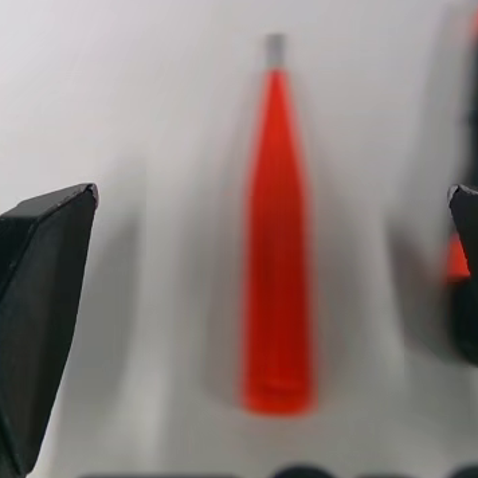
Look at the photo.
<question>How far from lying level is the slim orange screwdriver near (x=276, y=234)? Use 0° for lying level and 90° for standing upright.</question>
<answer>1°.</answer>
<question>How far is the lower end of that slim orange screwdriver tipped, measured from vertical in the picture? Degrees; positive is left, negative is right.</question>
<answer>-1</answer>
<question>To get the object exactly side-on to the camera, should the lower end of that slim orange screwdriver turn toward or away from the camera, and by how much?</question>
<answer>Turn it 26° away from the camera.</answer>
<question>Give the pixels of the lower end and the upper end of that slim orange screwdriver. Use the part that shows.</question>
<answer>(x=277, y=413) and (x=274, y=66)</answer>
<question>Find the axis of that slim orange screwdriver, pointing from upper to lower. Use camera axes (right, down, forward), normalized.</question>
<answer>x=-0.03, y=0.92, z=-0.39</answer>
